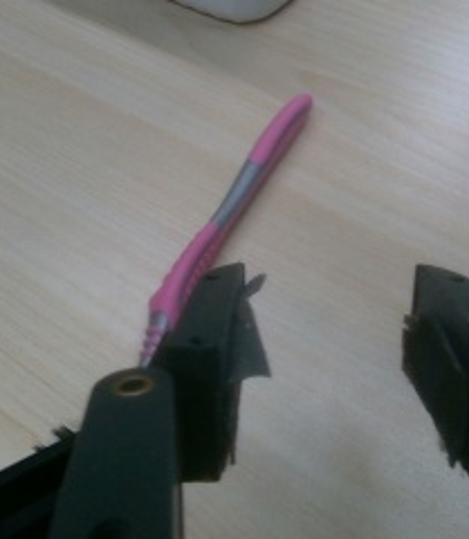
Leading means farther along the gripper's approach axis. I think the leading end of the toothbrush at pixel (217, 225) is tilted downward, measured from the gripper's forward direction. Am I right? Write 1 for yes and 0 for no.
0

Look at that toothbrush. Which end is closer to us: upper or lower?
lower

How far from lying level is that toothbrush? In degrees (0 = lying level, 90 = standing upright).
1 degree

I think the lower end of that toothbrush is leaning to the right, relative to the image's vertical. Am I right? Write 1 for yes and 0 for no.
0

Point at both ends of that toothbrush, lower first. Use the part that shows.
(128, 357) and (307, 94)

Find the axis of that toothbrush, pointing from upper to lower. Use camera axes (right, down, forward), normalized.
[-0.48, 0.78, -0.40]

